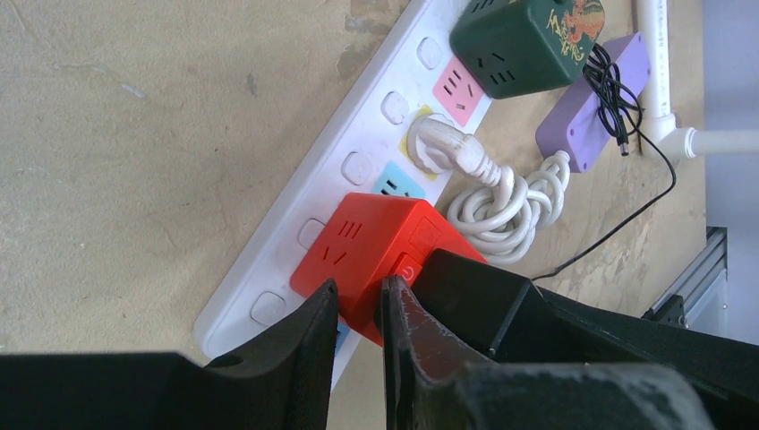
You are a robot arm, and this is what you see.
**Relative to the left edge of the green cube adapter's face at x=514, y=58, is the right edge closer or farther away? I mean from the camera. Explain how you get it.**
Normal (right, down, forward): [-0.52, 0.81, -0.28]
Result: Closer.

